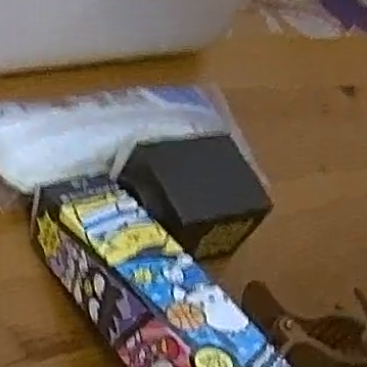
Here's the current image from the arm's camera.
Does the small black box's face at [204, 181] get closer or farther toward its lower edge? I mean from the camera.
Closer
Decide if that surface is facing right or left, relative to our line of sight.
Right
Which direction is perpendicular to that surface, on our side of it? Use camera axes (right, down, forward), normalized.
[0.44, -0.61, -0.66]
